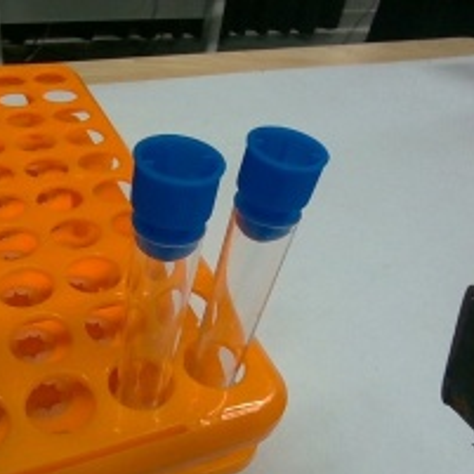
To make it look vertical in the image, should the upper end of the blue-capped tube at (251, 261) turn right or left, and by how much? turn it 19 degrees left
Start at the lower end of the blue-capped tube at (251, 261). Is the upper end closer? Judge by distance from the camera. yes
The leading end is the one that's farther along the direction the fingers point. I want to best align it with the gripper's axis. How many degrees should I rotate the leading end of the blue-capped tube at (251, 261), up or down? turn it 61 degrees up
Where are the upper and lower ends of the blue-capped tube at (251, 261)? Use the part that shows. (296, 131) and (208, 384)
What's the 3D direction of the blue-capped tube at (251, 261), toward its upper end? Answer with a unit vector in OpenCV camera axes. [0.22, -0.75, -0.63]
